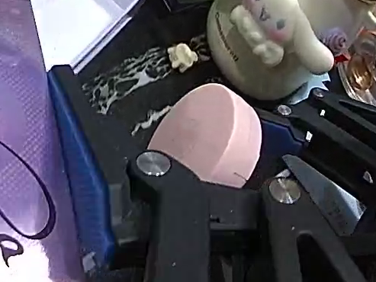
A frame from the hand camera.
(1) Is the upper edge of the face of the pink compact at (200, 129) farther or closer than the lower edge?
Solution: farther
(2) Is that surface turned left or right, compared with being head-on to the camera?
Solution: left
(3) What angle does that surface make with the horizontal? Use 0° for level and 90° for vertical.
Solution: 75 degrees
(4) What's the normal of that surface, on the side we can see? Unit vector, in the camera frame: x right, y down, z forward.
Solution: (-0.64, -0.44, -0.63)
